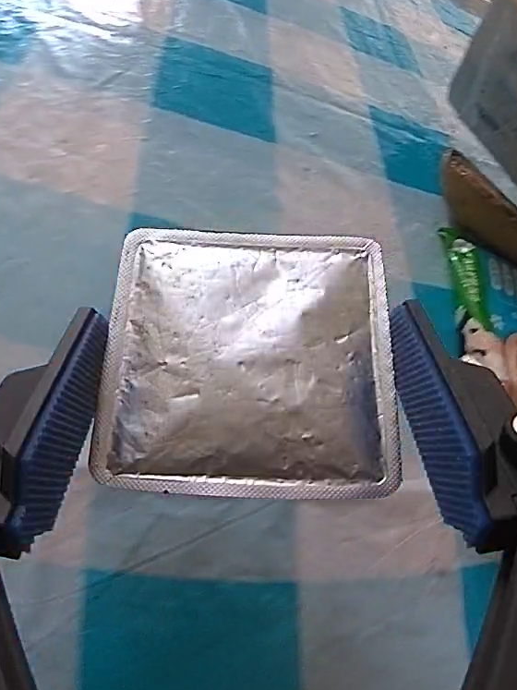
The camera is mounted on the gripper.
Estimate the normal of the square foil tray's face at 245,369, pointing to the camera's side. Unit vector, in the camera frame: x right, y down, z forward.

[-0.03, -0.44, -0.90]

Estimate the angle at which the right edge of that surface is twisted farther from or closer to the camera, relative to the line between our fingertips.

Closer to the camera by 3°.

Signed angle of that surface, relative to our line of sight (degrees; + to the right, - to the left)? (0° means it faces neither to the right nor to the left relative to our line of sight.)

-3

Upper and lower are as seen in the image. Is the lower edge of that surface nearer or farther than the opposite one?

Nearer.

